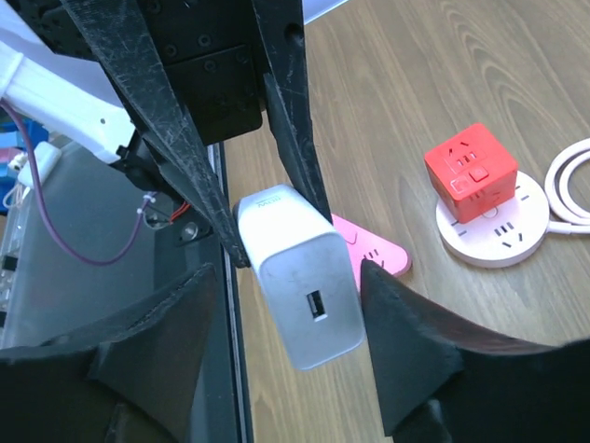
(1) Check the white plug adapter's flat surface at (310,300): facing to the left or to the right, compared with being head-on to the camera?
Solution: to the right
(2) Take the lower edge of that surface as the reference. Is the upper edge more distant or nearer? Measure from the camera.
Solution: nearer
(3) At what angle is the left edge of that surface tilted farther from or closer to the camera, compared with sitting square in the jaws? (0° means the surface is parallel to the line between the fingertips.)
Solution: 16 degrees closer to the camera
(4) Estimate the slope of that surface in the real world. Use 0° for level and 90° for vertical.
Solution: 58 degrees
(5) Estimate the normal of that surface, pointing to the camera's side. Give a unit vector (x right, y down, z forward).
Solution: (0.26, 0.30, -0.92)
